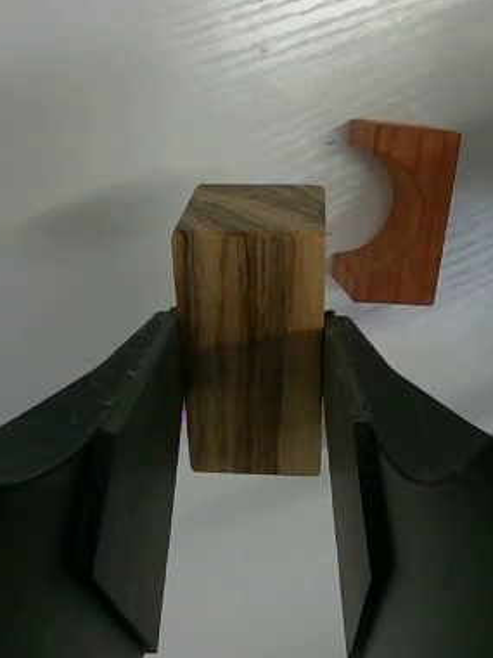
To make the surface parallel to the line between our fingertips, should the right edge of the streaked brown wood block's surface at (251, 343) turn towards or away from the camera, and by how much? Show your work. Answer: Normal (right, down, forward): x=-0.09, y=0.51, z=-0.86
Line between the fingertips: x=1.00, y=-0.01, z=-0.05
Result: turn it 3 degrees away from the camera
